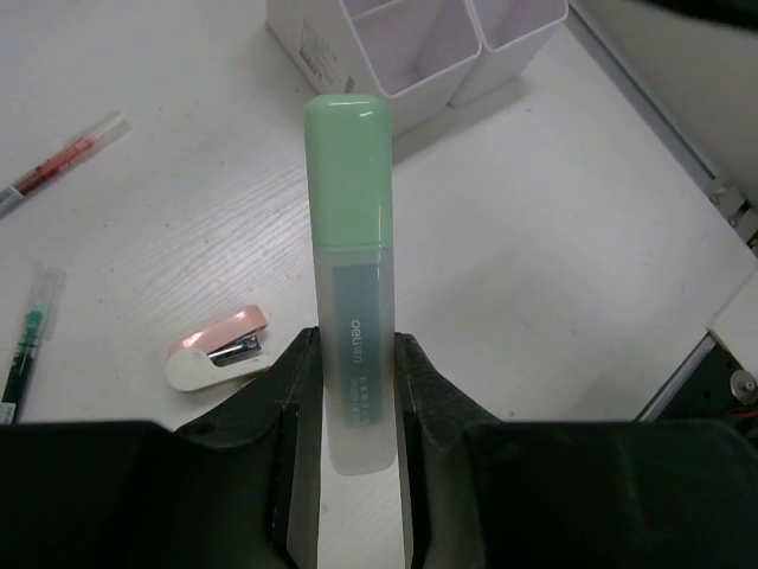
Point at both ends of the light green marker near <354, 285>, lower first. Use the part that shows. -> <368, 474> and <339, 94>
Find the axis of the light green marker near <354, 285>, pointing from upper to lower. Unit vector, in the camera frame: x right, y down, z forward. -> x=0.06, y=0.96, z=0.26
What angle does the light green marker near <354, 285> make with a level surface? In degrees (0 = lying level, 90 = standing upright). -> 29 degrees
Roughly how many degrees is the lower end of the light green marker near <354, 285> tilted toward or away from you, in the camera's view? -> Away by 17 degrees
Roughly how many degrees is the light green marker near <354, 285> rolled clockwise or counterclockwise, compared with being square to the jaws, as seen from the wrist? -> CCW by 4 degrees
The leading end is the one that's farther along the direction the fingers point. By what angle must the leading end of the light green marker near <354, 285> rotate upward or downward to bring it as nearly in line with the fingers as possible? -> Turn it down by 55 degrees
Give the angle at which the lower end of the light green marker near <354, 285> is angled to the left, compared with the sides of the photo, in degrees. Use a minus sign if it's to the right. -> -4
